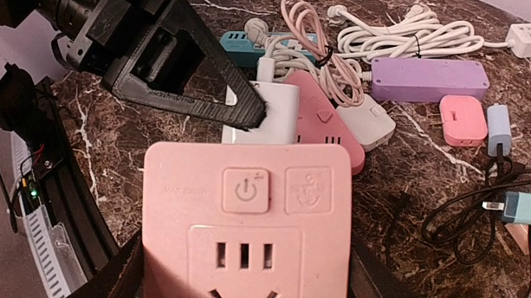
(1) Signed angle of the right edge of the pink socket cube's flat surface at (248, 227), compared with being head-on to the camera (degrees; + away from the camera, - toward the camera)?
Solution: 0
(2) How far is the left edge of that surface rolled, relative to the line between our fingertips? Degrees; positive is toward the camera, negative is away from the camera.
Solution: 0
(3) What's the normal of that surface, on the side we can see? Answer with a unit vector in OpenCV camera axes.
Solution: [0.06, -0.06, -1.00]
